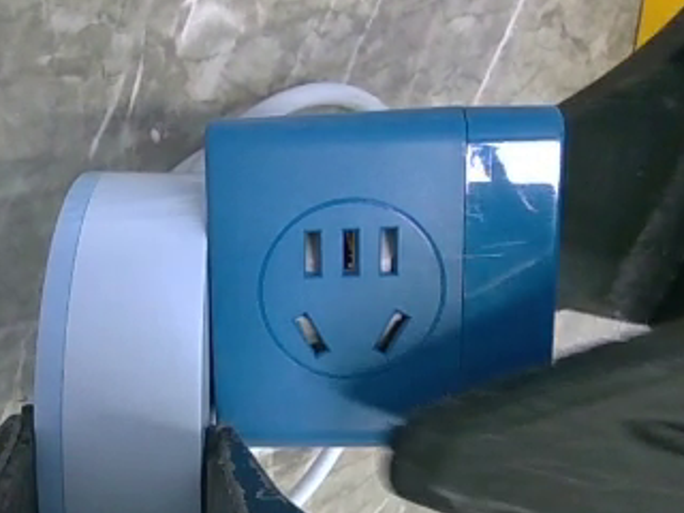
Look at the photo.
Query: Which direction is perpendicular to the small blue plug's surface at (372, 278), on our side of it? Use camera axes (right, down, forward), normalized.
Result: (0.09, 0.10, -0.99)
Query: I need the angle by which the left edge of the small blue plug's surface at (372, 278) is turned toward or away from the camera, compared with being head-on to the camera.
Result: 7° toward the camera.
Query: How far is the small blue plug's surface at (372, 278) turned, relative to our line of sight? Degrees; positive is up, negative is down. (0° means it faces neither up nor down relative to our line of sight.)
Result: -8
